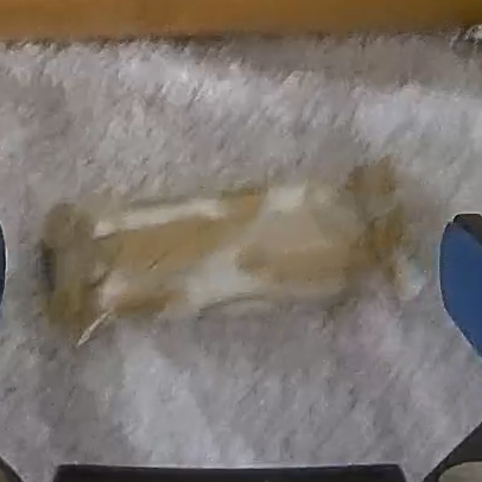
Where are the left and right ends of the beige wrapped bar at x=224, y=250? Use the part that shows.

x=41, y=273 and x=407, y=221

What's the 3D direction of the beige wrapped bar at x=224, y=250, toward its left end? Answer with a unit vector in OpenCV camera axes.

x=-0.98, y=0.14, z=-0.14

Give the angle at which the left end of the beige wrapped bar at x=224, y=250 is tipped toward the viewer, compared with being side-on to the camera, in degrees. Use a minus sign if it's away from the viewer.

7

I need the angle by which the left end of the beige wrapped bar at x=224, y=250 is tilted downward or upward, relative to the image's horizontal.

Down by 8°

